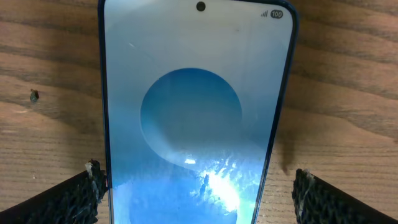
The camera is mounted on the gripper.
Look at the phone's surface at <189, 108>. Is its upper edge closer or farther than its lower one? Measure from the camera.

closer

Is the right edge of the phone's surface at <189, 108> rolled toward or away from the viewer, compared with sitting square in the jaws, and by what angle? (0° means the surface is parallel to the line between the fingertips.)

1 degree away

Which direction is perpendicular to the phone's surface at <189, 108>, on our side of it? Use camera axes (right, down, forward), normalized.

(0.02, 0.30, -0.95)

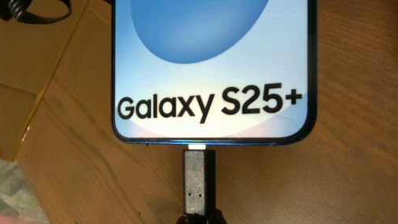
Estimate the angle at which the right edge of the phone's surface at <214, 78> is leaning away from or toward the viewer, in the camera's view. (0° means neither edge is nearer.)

19 degrees toward

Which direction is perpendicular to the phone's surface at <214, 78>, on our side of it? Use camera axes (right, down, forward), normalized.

(-0.37, -0.07, -0.92)

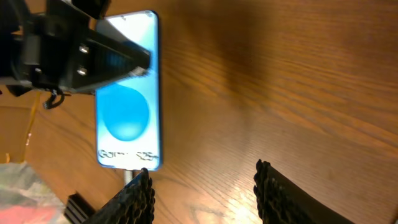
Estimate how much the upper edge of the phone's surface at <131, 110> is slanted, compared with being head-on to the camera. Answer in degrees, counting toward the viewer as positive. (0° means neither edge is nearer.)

5

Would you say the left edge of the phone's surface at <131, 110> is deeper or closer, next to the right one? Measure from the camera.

deeper

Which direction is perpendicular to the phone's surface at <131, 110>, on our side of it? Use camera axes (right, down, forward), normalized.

(-0.23, 0.07, -0.97)

